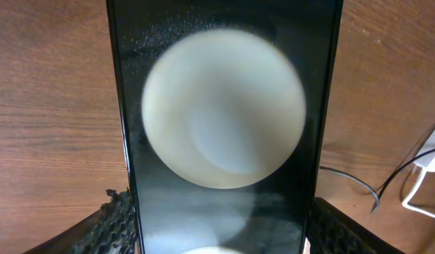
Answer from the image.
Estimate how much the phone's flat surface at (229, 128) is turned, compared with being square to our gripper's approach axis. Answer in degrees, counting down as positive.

-8

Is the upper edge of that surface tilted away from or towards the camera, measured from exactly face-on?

Towards the camera

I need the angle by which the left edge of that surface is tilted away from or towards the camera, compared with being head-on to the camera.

Towards the camera by 3°

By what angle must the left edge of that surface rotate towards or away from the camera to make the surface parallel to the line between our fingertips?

Turn it away from the camera by 2°

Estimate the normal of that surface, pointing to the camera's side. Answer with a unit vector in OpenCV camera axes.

x=0.00, y=0.32, z=-0.95

